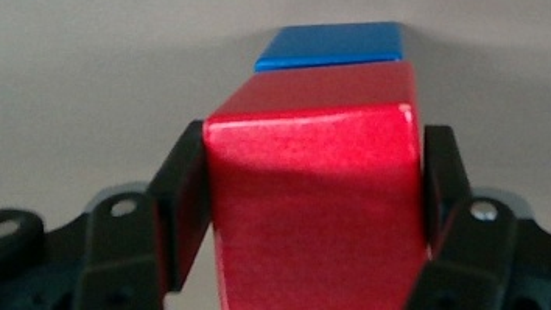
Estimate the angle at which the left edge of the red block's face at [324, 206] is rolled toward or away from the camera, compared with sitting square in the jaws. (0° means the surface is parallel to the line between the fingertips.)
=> 3 degrees away from the camera
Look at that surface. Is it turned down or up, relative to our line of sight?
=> down
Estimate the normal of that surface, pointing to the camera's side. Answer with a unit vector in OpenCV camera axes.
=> [-0.18, 0.36, -0.92]
